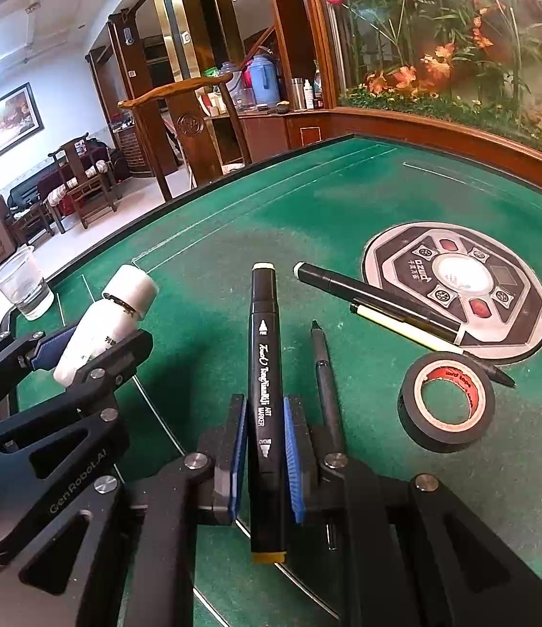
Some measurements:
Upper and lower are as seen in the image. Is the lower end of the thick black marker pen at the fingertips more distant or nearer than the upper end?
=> nearer
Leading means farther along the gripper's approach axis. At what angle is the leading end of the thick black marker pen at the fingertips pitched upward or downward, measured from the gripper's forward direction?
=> up by 38°
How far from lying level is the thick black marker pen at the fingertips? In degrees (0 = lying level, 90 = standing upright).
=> 6°
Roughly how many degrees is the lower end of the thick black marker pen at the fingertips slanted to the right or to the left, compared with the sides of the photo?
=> right by 1°
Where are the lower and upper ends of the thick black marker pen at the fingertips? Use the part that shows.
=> (x=269, y=563) and (x=262, y=263)
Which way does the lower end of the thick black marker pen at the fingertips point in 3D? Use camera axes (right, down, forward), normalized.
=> x=0.03, y=0.77, z=-0.64
